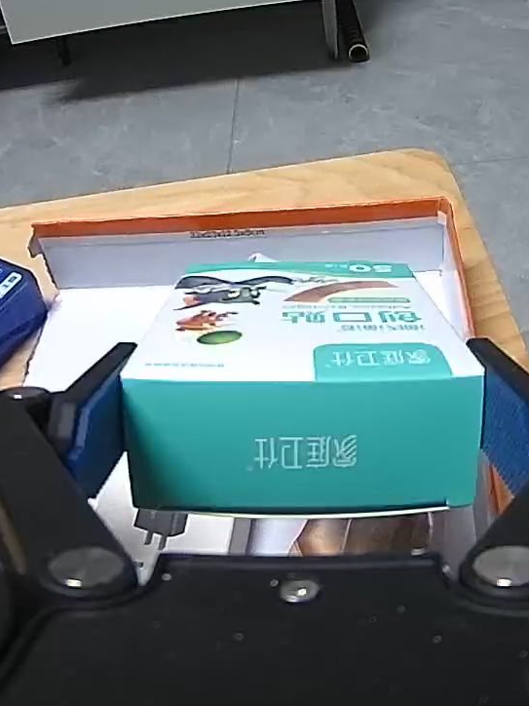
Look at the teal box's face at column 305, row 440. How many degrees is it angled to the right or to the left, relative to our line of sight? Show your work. Normal (right, down, forward): x=0.02, y=0.21, z=-0.98
Result: 5 degrees right.
